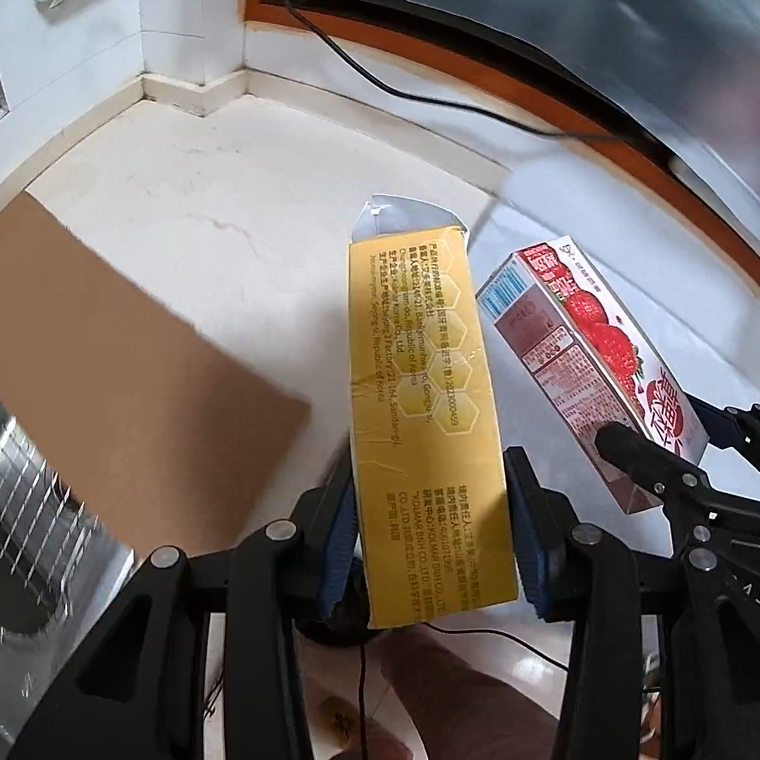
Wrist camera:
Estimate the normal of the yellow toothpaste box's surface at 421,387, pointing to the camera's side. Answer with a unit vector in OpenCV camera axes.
[-0.04, -0.26, -0.97]
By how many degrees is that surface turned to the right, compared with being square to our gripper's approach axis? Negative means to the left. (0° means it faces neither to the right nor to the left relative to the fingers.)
4
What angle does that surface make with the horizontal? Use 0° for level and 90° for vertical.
15 deg
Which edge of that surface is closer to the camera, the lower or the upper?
lower
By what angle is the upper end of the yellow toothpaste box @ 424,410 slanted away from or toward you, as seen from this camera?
away by 12 deg
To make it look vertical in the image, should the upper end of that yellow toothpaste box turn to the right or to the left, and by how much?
turn it right by 5 deg
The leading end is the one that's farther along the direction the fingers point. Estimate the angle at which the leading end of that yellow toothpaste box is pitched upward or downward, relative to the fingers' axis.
up by 58 deg
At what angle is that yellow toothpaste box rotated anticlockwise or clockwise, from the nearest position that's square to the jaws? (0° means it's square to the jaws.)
anticlockwise by 6 deg
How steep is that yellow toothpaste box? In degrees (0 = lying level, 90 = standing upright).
11 deg
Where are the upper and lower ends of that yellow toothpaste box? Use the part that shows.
407,193 and 441,626
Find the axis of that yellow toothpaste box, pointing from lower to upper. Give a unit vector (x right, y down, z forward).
[-0.05, -0.97, 0.24]
